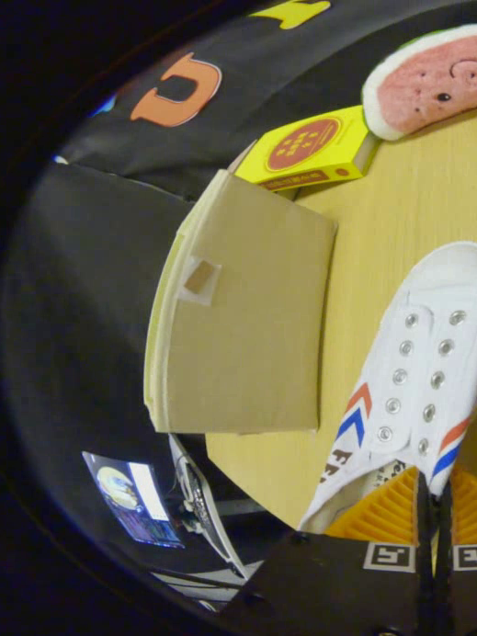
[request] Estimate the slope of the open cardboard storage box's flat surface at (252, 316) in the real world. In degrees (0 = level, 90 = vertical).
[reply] 88 deg
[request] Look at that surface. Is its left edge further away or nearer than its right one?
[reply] nearer
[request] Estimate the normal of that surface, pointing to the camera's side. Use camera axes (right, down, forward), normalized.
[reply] (0.29, -0.11, -0.95)
